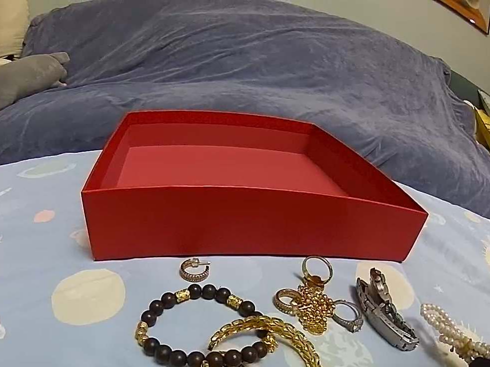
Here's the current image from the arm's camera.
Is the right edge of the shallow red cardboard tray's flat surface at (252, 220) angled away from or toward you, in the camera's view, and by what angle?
15 deg away from me
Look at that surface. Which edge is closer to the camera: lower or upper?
the upper edge
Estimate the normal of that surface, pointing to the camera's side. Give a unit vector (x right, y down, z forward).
x=0.20, y=0.43, z=-0.88
